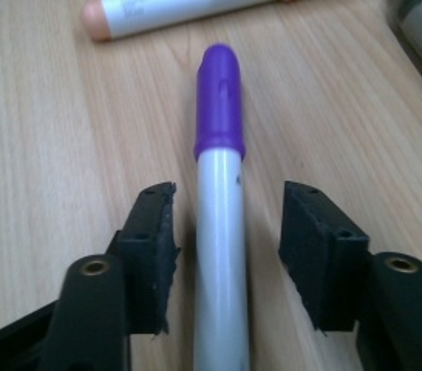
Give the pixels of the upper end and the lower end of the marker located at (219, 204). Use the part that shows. (219, 45) and (219, 370)
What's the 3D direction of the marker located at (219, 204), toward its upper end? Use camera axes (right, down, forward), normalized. (0.01, -0.94, 0.35)
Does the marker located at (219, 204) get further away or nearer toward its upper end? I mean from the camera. Further away
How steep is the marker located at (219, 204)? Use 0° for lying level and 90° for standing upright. 3 degrees
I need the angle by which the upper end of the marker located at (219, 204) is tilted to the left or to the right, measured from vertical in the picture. 0 degrees
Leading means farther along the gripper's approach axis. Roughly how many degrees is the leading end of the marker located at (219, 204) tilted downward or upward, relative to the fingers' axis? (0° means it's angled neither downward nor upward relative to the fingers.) 52 degrees up
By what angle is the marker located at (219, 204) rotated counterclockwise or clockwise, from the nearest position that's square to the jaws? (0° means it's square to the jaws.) 1 degree CW
